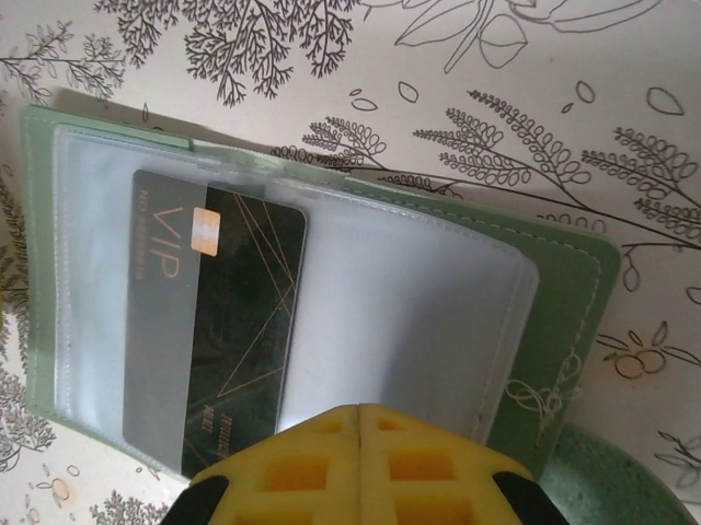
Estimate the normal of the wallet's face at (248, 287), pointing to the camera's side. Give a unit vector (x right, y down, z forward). [-0.38, 0.16, -0.91]
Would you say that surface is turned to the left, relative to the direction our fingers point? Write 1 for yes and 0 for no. 1
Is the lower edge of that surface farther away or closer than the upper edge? Farther away.
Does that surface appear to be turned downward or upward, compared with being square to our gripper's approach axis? Up.
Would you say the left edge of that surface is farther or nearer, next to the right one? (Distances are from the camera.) Farther.
